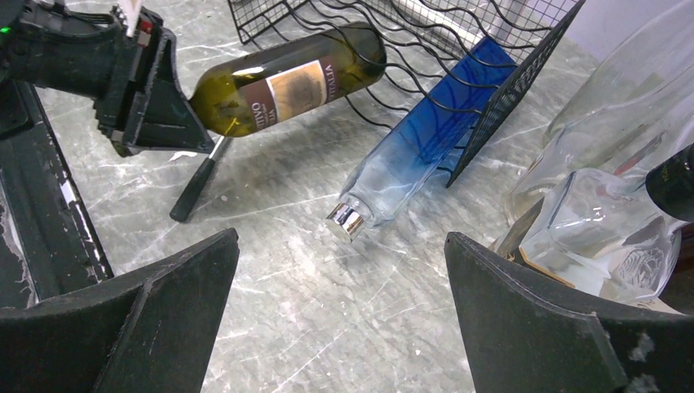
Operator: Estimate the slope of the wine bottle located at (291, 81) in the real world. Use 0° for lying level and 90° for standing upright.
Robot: 2 deg
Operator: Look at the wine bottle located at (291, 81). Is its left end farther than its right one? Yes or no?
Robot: no
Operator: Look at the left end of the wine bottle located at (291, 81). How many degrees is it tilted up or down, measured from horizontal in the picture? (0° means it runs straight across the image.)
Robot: 22 deg down
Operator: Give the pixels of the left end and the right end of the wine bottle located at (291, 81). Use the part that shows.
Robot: (197, 118) and (383, 44)
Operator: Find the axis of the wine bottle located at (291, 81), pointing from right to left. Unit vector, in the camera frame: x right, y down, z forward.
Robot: [-0.85, 0.45, -0.28]
